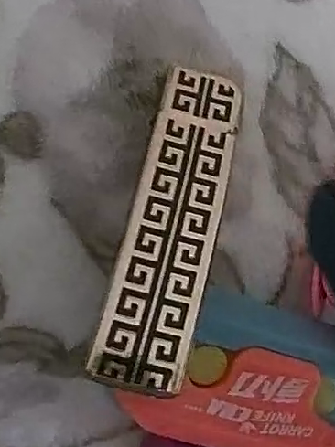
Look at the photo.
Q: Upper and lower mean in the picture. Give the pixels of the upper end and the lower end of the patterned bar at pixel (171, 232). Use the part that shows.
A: (206, 71) and (130, 390)
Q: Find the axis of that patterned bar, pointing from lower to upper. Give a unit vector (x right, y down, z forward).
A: x=0.21, y=-0.92, z=0.33
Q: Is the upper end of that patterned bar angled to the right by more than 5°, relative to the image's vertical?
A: yes
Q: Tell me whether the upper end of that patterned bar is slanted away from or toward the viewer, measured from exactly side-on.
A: away from the viewer
